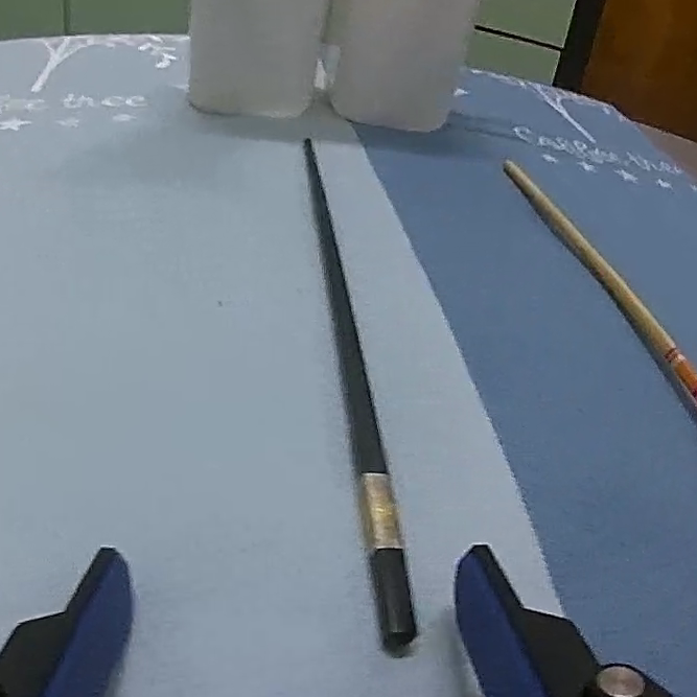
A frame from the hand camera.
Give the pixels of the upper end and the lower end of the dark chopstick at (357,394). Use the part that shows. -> (306,139) and (401,651)
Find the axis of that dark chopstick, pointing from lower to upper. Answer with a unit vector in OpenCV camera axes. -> [-0.12, -0.65, 0.75]
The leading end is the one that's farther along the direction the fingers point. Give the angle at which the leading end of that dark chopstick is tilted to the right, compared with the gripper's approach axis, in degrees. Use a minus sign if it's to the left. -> -3
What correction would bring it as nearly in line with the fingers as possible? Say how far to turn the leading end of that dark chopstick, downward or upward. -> turn it down by 29 degrees
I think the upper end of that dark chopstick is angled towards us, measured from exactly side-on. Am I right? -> nope
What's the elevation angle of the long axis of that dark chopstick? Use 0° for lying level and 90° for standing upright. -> 1 degree
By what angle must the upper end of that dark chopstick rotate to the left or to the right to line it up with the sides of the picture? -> turn it right by 11 degrees
